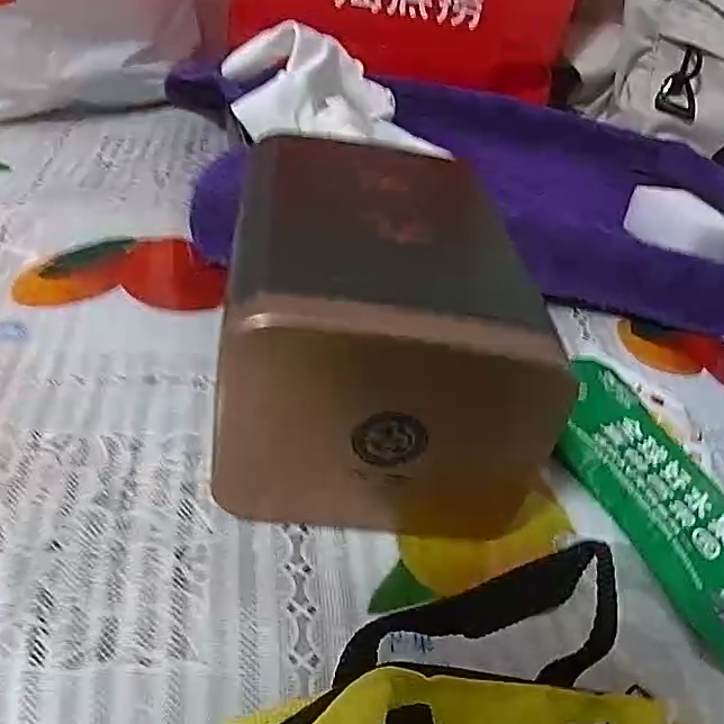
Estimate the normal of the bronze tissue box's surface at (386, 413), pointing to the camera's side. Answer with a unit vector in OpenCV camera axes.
[0.08, 0.58, -0.81]
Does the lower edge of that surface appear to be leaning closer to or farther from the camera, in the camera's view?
farther
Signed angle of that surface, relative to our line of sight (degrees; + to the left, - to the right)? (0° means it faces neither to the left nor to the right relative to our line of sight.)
-7
